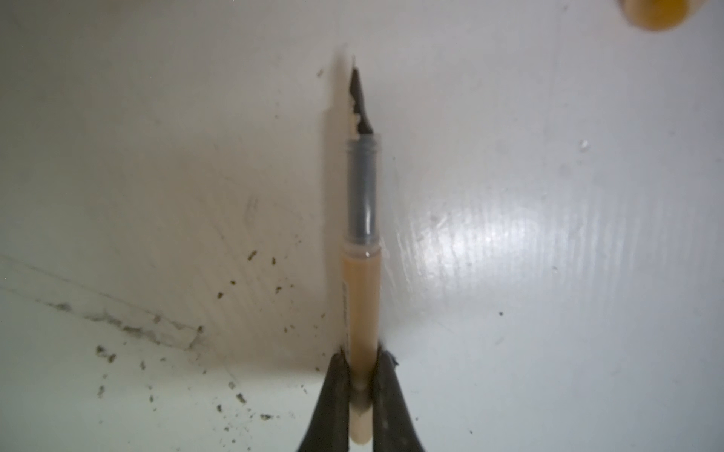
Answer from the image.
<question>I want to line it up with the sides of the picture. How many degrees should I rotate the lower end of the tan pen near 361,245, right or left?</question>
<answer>0°</answer>
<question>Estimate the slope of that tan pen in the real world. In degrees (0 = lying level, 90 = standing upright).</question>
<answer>5°</answer>
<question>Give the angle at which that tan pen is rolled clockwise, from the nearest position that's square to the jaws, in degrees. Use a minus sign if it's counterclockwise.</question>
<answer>0</answer>
